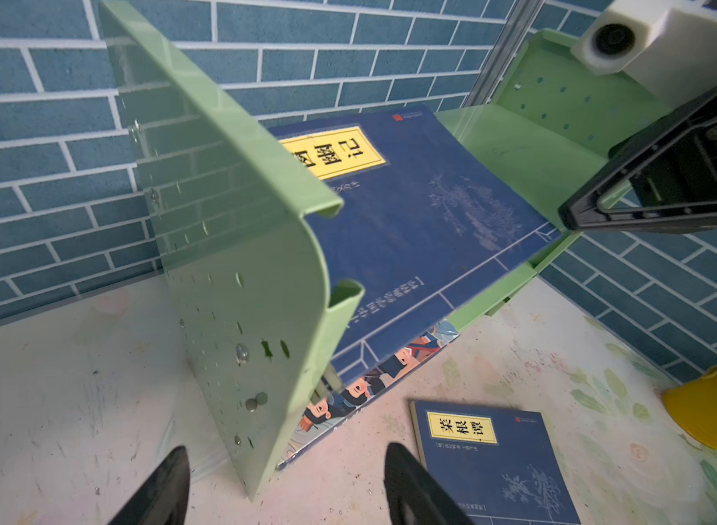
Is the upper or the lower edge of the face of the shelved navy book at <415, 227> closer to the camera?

lower

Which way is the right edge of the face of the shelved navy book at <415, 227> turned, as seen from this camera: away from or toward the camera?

away

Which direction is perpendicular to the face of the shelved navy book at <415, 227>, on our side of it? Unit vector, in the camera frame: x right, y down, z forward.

(0.39, -0.57, -0.73)

